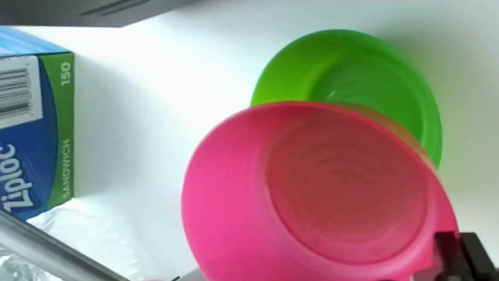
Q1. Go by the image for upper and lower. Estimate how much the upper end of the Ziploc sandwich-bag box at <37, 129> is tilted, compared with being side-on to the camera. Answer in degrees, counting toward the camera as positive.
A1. 20

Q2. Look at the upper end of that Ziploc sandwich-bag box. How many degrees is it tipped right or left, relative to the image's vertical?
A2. 2° right

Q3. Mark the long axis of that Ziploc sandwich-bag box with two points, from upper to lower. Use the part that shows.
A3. <40, 34> and <35, 219>

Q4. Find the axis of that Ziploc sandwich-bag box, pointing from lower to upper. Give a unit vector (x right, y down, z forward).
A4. (0.22, -0.93, -0.29)

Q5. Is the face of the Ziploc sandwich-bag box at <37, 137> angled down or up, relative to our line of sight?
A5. down

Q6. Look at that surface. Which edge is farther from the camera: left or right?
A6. the right edge

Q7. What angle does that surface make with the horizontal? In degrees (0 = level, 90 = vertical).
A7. 87°

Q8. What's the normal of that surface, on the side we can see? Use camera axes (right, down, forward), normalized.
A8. (0.87, 0.32, -0.37)

